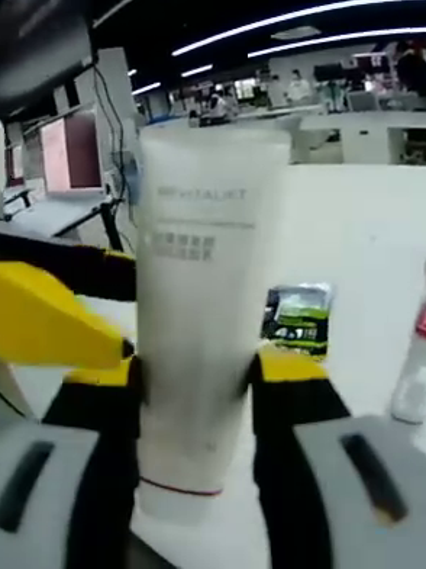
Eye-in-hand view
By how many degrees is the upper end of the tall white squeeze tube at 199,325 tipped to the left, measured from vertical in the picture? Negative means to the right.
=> -7
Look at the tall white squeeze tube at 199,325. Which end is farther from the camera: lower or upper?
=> lower
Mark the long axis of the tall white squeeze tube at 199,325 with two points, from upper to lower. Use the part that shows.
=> 223,123 and 171,520
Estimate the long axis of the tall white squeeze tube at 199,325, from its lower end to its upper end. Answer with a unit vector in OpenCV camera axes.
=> (0.12, -0.97, -0.22)
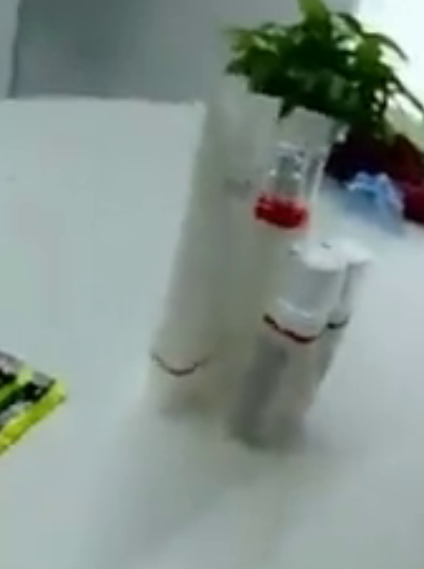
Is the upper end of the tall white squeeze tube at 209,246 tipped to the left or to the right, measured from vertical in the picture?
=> right
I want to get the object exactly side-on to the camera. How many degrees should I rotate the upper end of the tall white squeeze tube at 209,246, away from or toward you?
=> turn it 25° away from me
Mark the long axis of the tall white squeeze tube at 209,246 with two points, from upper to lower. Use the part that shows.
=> 243,82 and 169,410
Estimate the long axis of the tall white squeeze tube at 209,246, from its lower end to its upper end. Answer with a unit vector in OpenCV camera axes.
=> (0.22, -0.87, -0.45)
